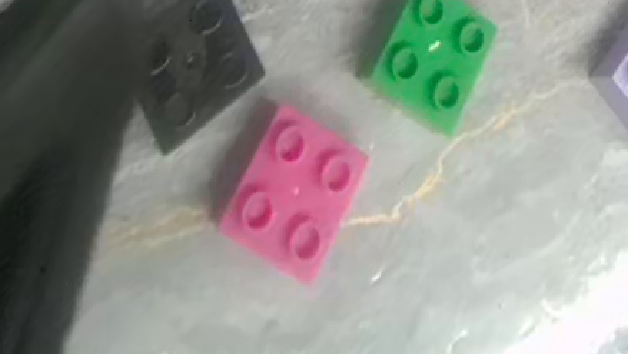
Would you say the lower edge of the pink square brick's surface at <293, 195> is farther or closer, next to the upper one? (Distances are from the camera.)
farther
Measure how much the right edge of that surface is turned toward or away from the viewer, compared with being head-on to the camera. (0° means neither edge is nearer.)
6 degrees away
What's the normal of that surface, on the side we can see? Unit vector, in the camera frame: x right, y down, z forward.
x=0.12, y=0.13, z=-0.98
